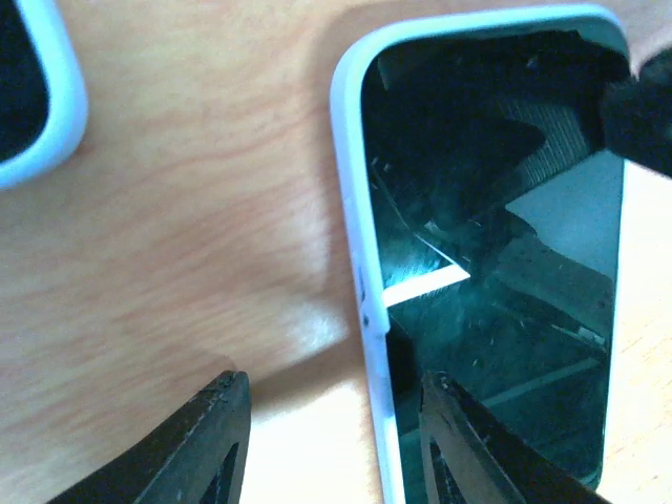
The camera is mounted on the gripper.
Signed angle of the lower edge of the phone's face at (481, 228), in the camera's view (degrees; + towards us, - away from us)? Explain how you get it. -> Normal (right, down, forward): [0.35, 0.26, -0.90]
Result: -16
